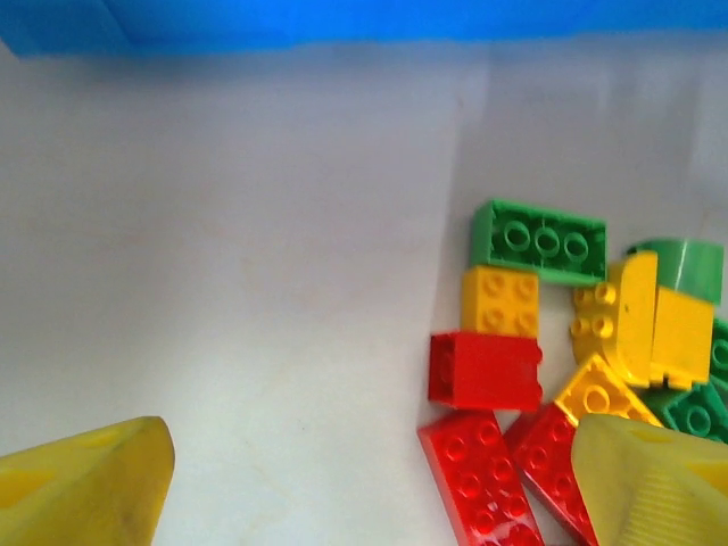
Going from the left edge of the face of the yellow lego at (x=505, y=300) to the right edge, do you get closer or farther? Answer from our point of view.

Farther

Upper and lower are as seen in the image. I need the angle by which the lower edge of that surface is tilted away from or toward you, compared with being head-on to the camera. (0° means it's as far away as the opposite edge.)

Toward me by 7°

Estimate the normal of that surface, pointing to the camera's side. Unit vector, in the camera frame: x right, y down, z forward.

x=0.20, y=-0.17, z=-0.97

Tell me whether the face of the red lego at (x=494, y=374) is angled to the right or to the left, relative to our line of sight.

To the right

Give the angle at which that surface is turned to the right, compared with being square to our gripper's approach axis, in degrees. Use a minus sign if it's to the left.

15

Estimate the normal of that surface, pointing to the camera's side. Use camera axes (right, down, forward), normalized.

x=0.20, y=-0.19, z=-0.96

